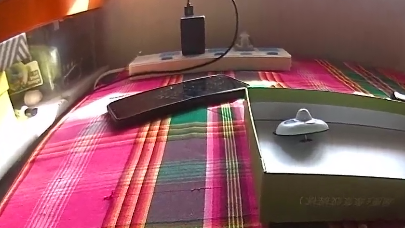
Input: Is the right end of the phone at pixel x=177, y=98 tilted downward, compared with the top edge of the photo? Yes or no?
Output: No.
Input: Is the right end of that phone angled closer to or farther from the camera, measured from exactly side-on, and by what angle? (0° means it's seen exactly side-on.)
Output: 20° farther.
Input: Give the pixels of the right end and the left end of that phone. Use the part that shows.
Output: x=246, y=83 and x=109, y=119
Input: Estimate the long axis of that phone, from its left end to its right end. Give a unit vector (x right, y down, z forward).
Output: x=0.89, y=-0.23, z=0.39
